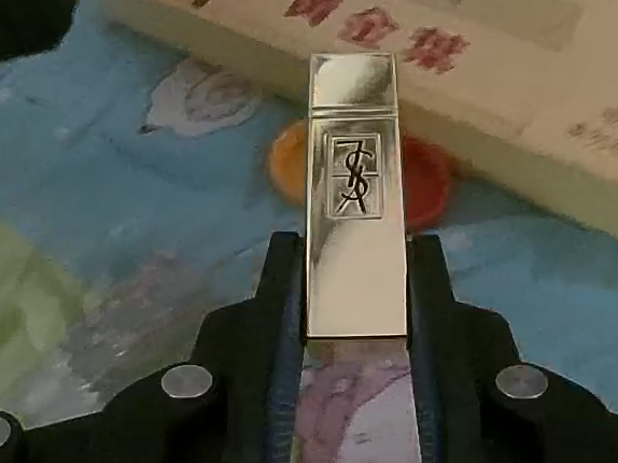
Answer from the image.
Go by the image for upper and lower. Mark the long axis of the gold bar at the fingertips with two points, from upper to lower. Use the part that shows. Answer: (355,53) and (357,339)
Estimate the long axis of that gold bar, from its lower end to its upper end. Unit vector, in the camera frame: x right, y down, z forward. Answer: [0.02, -0.96, 0.29]
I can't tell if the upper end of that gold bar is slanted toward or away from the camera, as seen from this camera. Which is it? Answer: away
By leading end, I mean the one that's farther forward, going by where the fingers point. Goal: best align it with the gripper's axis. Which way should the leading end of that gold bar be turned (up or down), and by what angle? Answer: turn it 45° down
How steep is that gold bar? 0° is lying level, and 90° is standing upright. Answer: 10°
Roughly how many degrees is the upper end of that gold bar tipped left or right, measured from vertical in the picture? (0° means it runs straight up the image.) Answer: 0°
